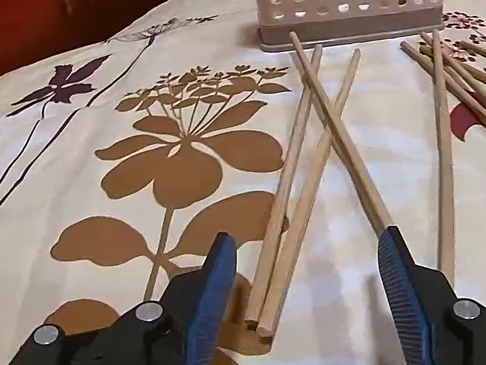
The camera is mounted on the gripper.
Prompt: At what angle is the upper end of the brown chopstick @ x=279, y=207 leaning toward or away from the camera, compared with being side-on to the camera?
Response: 45 deg away.

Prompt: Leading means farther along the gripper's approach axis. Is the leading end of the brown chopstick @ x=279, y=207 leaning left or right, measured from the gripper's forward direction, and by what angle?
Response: 9 deg right.

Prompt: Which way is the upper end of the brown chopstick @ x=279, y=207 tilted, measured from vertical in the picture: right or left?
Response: Right.

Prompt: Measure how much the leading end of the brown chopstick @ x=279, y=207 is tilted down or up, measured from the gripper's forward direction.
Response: 25 deg up.

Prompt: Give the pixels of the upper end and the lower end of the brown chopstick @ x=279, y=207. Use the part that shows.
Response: x=309, y=86 and x=250, y=328

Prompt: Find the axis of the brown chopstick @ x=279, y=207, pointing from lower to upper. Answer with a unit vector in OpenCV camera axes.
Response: [0.26, -0.71, 0.66]

